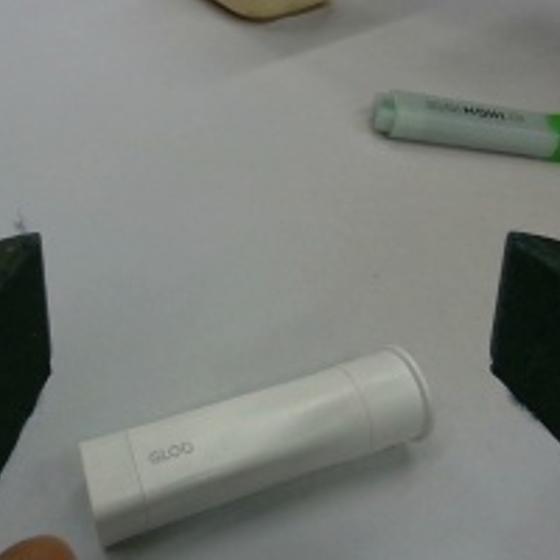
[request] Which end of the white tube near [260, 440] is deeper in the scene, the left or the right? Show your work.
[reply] Ends: right [424, 381]; left [91, 499]
Axis, left to right (right, down, forward): [0.90, -0.25, 0.35]
Result: the right end
